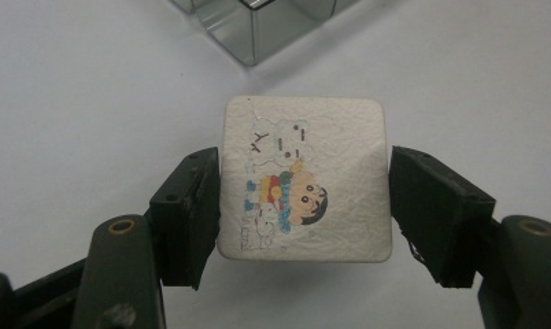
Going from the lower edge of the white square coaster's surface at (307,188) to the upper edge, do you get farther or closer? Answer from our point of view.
farther
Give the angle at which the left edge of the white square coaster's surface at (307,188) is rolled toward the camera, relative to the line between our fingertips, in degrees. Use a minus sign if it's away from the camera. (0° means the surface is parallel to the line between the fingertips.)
0
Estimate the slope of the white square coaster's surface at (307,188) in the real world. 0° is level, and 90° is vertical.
11 deg
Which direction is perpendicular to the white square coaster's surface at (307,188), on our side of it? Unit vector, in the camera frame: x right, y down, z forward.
(0.00, -0.26, -0.97)
